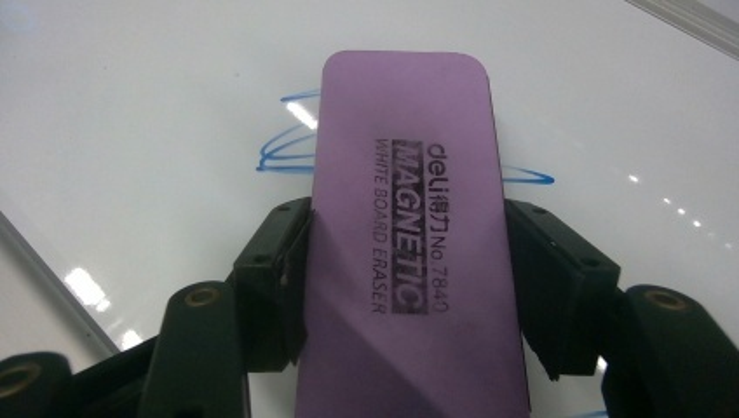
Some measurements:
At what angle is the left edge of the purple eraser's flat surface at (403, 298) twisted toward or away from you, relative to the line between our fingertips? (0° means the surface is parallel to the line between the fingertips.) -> away from me by 2 degrees
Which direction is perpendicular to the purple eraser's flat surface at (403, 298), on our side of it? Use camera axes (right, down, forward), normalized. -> [-0.03, -0.26, -0.96]
